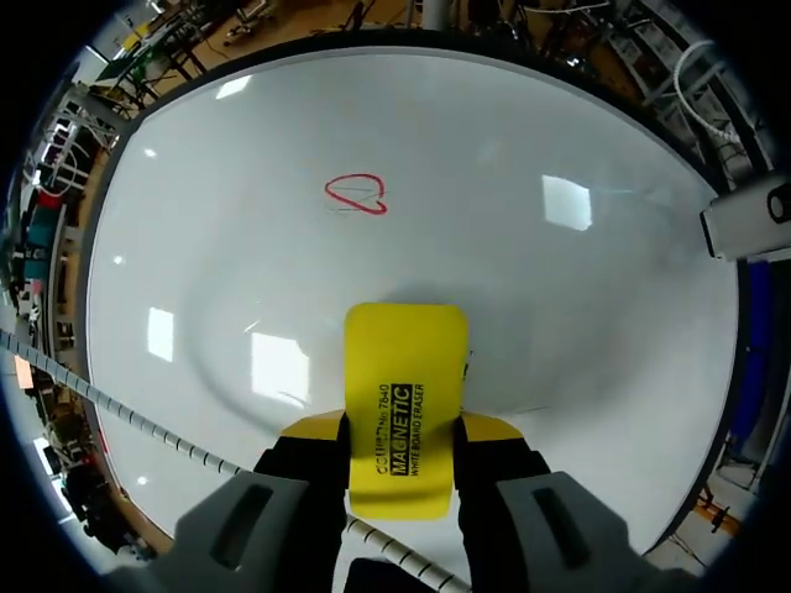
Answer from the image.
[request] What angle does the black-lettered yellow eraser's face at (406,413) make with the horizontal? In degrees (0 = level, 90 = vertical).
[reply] 4 degrees.
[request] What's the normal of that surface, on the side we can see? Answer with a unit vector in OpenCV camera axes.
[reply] x=-0.02, y=-0.10, z=-1.00
